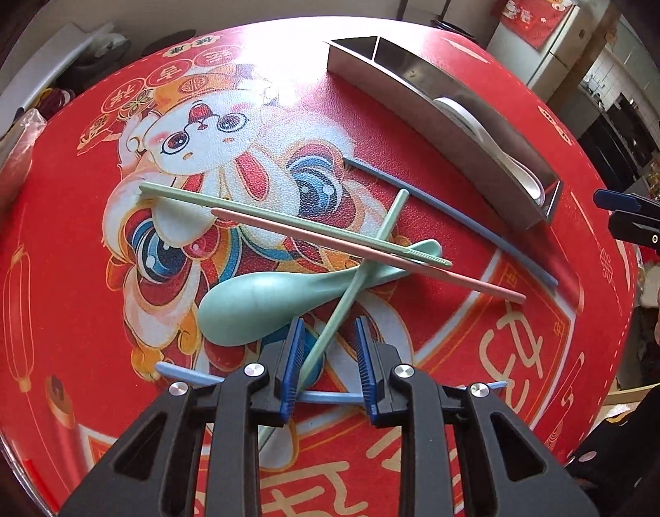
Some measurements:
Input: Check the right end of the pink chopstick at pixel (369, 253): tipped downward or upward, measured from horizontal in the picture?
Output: down
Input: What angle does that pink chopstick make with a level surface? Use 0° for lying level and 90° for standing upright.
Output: 2°
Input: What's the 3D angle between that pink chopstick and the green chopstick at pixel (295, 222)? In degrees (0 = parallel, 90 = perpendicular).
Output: 6°
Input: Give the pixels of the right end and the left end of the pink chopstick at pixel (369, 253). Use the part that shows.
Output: (525, 301) and (210, 210)
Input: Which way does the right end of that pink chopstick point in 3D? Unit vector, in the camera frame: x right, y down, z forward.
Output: x=0.96, y=0.27, z=0.06
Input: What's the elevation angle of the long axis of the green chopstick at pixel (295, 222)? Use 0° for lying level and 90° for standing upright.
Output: 4°
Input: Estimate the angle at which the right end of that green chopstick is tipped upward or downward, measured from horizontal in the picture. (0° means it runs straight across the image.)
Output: down by 14°
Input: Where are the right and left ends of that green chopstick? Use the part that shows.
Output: (451, 266) and (139, 185)
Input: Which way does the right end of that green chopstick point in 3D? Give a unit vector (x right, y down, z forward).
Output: x=0.96, y=0.27, z=-0.05
